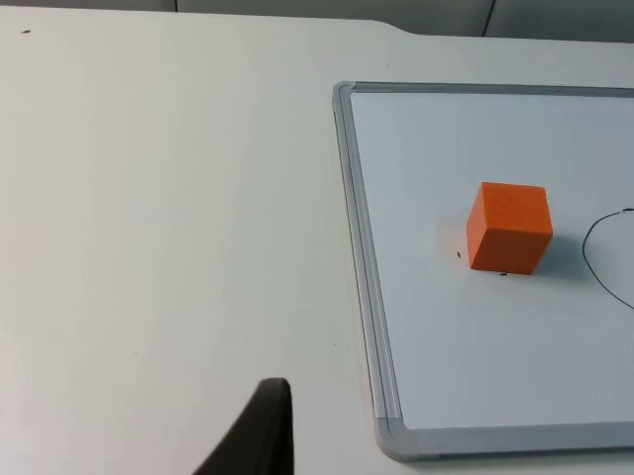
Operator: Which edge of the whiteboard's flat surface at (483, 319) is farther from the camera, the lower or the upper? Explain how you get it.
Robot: Normal (right, down, forward): (0.06, -0.65, -0.75)
Result: The upper edge.
